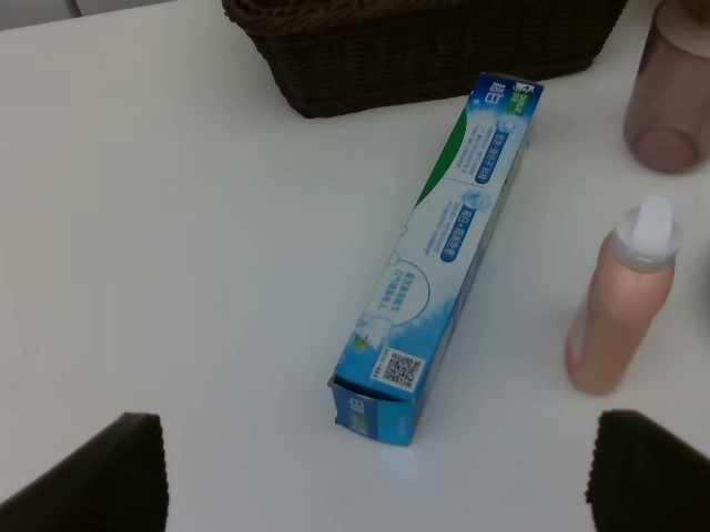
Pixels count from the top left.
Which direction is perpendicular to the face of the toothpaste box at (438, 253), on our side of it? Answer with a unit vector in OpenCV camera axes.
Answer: [-0.06, -0.59, -0.80]
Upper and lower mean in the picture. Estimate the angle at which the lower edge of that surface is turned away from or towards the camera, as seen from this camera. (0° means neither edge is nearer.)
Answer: 37 degrees towards
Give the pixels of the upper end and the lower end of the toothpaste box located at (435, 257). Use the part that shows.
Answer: (514, 75) and (360, 432)
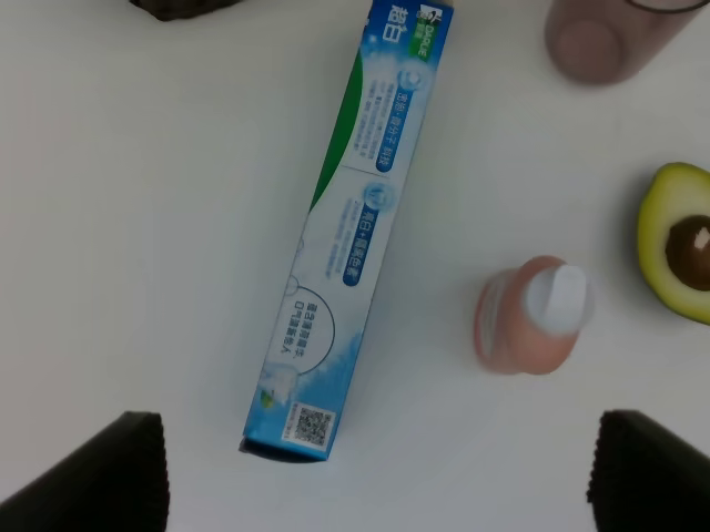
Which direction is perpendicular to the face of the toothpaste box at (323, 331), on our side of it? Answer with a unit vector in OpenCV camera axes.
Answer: [0.05, -0.15, -0.99]
